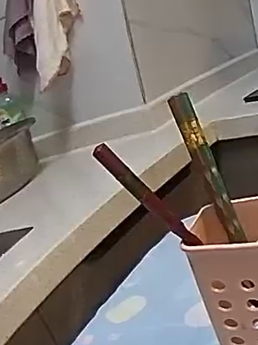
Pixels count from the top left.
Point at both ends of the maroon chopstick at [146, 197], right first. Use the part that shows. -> [198, 247] and [95, 146]
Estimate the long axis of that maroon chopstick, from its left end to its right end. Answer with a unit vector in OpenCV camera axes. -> (0.69, 0.67, 0.27)
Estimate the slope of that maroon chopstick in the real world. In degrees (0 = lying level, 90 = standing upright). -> 65 degrees
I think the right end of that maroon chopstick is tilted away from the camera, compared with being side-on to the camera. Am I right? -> yes
